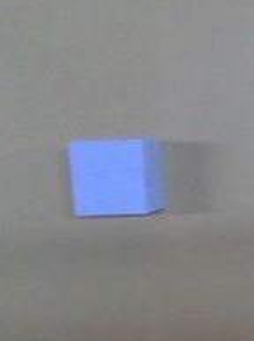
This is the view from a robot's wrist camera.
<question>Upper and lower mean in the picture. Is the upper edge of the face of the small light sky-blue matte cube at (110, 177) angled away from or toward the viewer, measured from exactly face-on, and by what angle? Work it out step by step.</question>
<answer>Normal (right, down, forward): [-0.27, 0.05, -0.96]
Result: toward by 4 deg</answer>
